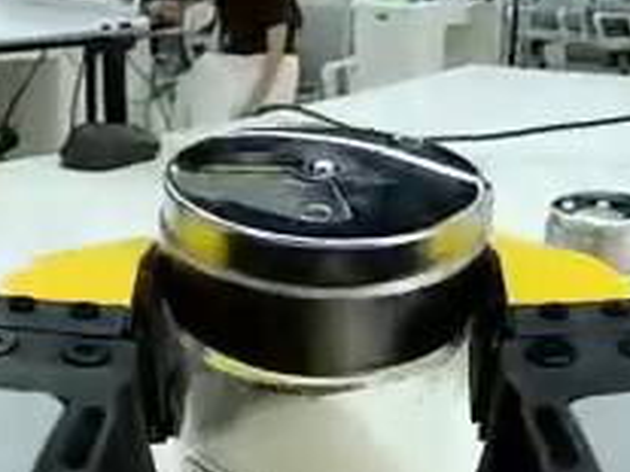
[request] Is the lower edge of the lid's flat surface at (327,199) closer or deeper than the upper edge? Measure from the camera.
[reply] closer
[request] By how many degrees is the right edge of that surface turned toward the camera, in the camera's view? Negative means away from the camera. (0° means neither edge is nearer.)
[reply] -5
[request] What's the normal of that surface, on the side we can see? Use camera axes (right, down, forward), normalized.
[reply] [0.03, -0.87, -0.50]
